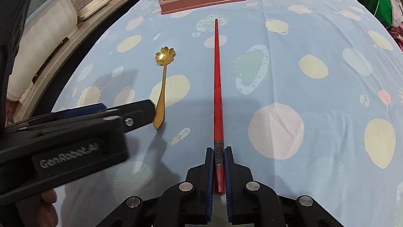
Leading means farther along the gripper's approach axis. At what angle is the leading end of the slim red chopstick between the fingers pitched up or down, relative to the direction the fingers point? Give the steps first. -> Ends: upper (216, 18); lower (220, 195)
Axis, lower to upper (right, down, forward): (0.04, -0.82, 0.56)
Fingers: (0.10, -0.27, 0.96)
Result: 40 deg up
